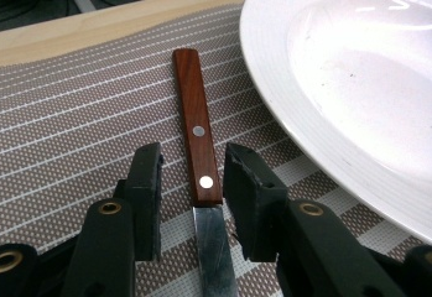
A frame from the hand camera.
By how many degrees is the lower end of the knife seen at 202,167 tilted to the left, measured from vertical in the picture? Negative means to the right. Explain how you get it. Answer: Ends: lower 219,296; upper 186,48
Result: -8
